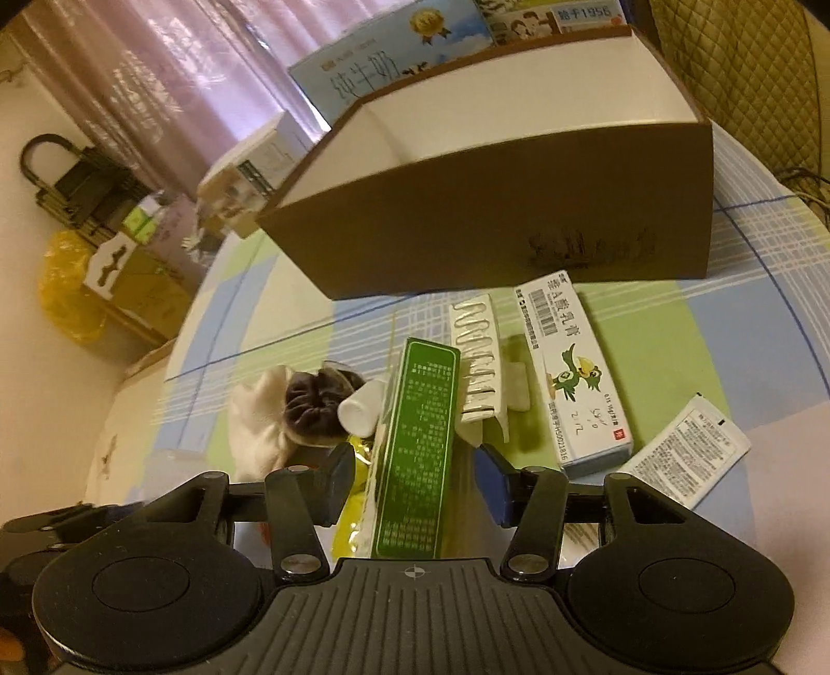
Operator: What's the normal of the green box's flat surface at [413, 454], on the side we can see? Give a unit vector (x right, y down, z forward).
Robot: (0.19, -0.57, -0.80)
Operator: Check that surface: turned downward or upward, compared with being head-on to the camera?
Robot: upward
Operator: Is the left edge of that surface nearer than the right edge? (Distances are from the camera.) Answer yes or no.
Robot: yes
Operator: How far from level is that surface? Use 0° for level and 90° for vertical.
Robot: 38 deg
